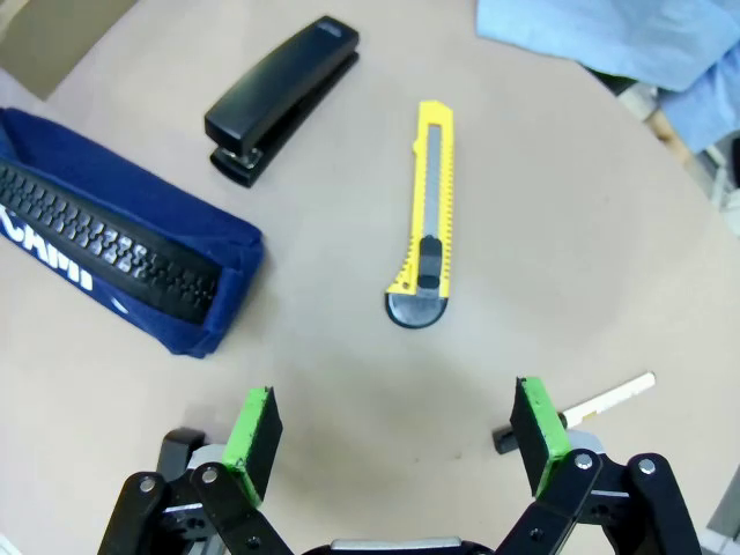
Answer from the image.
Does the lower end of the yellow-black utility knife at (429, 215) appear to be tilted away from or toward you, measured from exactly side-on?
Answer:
toward
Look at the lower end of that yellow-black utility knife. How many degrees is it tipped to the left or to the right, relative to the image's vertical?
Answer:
left by 5 deg
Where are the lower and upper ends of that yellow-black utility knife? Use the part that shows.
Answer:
(418, 329) and (438, 101)
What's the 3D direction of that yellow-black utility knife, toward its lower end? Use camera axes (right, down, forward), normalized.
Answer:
[-0.12, 0.98, -0.16]
